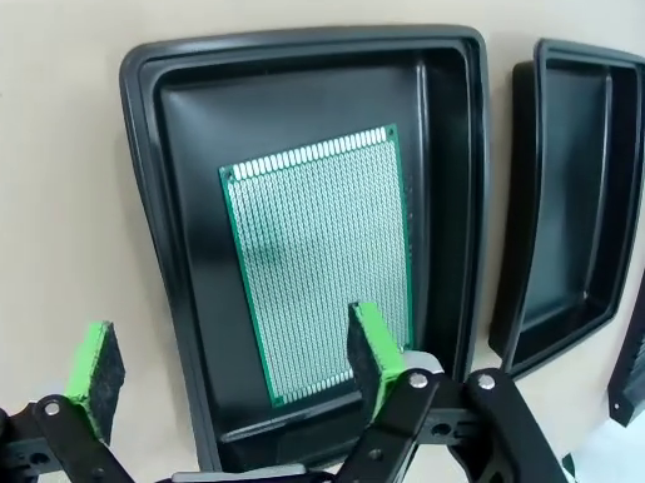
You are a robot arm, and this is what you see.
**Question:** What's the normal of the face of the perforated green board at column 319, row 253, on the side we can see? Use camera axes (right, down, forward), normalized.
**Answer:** [0.45, 0.30, -0.84]

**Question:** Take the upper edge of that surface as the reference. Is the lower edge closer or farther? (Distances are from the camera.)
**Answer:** Farther

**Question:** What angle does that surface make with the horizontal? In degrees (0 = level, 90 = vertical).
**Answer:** 1 degree

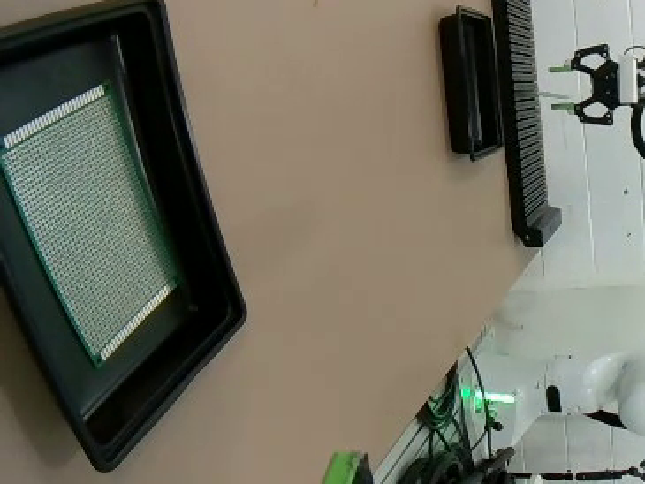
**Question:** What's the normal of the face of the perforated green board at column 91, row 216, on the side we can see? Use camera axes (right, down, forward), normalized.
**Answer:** [0.85, -0.04, -0.53]

